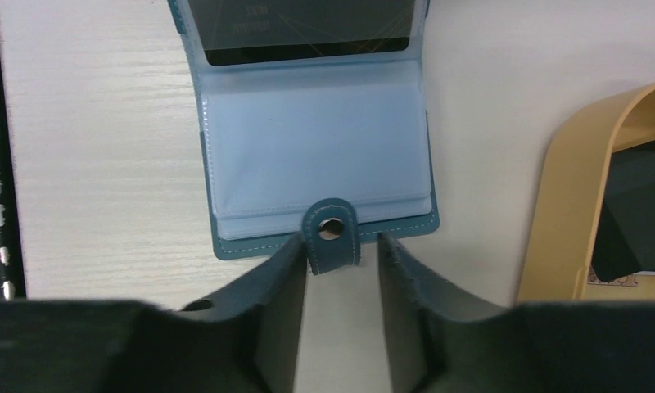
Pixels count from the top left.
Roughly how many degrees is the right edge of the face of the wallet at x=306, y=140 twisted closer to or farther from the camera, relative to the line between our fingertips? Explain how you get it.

Normal (right, down, forward): (0.06, 0.01, -1.00)
Line between the fingertips: (1.00, 0.00, -0.05)
Result: farther from the camera by 6°

